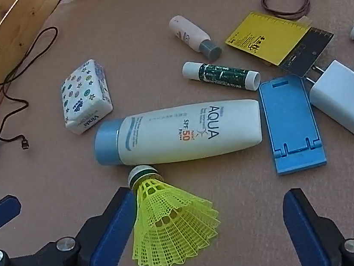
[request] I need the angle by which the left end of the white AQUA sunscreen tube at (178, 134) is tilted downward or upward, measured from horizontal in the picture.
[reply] 8 degrees down
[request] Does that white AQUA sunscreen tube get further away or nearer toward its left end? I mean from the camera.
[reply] Further away
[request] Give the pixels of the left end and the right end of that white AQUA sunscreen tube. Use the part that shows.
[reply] (93, 145) and (262, 122)
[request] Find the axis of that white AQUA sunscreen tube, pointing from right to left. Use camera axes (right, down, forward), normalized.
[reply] [-0.92, 0.13, 0.37]
